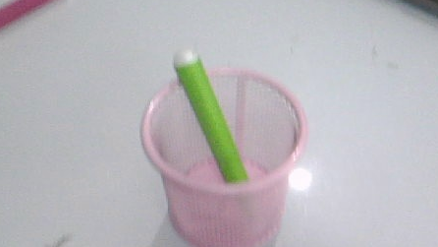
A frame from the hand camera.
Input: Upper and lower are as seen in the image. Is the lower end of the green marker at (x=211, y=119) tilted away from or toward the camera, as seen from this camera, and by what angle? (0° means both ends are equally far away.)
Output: away by 24°
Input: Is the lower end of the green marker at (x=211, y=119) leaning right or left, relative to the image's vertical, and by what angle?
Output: right by 24°
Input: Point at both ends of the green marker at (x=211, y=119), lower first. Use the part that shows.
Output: (x=239, y=183) and (x=181, y=51)
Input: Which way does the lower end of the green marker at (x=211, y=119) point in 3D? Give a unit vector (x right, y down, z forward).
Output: (0.36, 0.84, 0.41)
